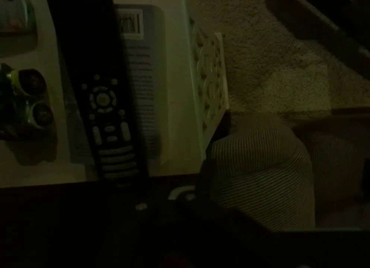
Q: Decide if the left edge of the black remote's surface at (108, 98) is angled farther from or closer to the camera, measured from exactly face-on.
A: farther from the camera
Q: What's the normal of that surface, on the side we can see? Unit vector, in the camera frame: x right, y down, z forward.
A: (-0.18, 0.19, -0.96)
